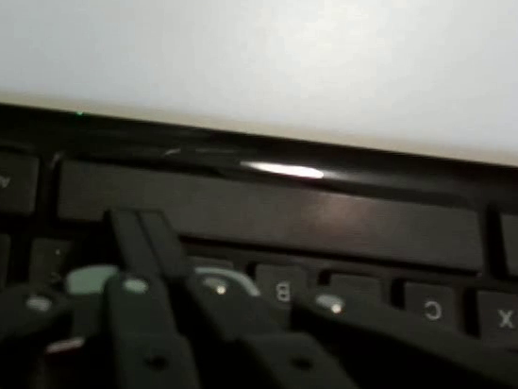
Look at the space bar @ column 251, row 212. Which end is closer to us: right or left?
The left end.

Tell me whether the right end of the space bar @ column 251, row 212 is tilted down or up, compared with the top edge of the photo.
Down.

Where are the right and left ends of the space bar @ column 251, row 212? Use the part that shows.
column 484, row 250 and column 59, row 180

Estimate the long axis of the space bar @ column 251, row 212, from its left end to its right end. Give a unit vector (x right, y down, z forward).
[0.92, 0.16, 0.35]

